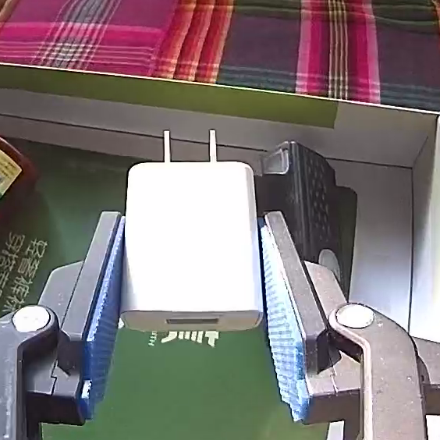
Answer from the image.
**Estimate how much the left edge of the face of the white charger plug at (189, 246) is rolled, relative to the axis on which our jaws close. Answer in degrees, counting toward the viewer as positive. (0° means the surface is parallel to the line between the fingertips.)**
-5

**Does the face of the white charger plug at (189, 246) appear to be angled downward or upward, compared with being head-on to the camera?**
Up.

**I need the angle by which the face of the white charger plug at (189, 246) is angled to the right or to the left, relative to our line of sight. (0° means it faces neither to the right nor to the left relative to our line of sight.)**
5° left.

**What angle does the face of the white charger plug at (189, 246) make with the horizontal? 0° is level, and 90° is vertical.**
4°.

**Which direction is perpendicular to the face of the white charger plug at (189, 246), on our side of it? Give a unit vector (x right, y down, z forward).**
[-0.03, -0.39, -0.92]

